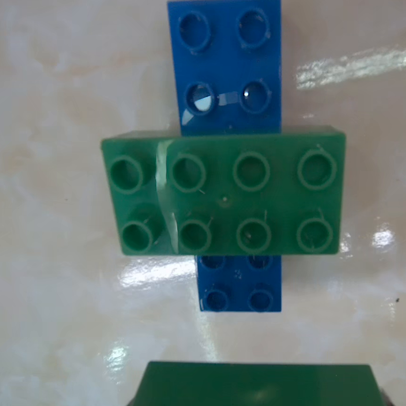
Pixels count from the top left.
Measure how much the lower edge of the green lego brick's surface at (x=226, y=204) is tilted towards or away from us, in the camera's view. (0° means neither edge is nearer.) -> 13 deg away
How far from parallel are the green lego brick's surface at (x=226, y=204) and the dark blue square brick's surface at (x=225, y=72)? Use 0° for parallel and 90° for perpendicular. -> 2 deg
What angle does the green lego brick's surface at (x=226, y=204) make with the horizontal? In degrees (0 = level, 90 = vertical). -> 3 deg
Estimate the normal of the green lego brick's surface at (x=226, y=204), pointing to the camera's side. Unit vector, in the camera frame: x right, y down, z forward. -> (-0.20, 0.22, -0.95)
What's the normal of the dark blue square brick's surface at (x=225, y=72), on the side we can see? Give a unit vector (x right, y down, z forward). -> (-0.17, 0.24, -0.96)
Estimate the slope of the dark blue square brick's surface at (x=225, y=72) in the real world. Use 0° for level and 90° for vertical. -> 3 deg
